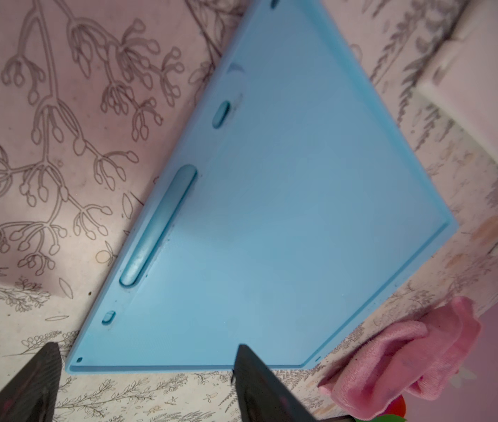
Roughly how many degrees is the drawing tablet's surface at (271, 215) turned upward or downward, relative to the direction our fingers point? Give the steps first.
Normal (right, down, forward): x=0.59, y=0.47, z=-0.65
Fingers: x=-0.34, y=-0.43, z=0.84
Result: down by 4°
